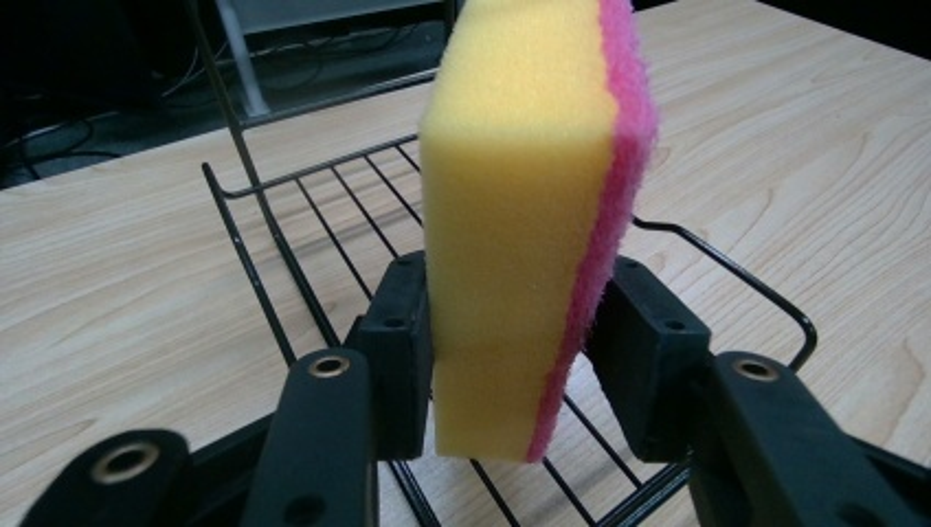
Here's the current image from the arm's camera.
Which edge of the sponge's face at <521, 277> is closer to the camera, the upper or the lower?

the upper edge

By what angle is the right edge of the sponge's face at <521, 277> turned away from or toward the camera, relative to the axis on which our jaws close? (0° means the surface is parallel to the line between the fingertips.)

8° toward the camera

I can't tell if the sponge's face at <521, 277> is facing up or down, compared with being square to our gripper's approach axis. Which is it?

down

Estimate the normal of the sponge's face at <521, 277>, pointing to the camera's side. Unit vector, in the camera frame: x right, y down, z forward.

x=-0.13, y=0.74, z=-0.66

